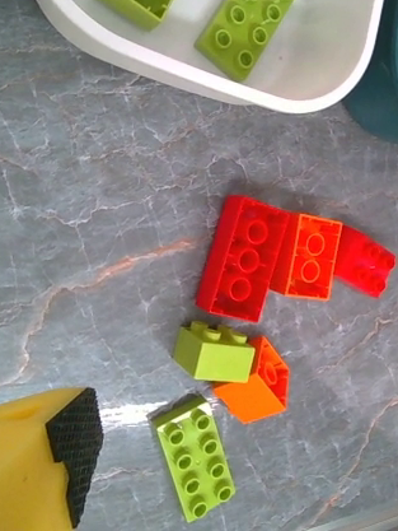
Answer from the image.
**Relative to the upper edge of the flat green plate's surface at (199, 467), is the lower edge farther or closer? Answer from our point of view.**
Farther

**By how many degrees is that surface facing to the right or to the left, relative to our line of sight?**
26 degrees to the right

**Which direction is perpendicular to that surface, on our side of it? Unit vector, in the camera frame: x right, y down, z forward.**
[0.38, 0.15, -0.91]

